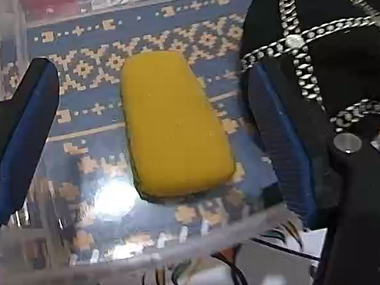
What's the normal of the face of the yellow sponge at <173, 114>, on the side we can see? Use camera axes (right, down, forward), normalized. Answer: [0.09, -0.34, -0.94]
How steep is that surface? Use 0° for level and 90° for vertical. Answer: 2°
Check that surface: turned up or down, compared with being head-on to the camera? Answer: up
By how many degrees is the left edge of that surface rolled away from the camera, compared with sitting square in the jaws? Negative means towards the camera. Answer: 0
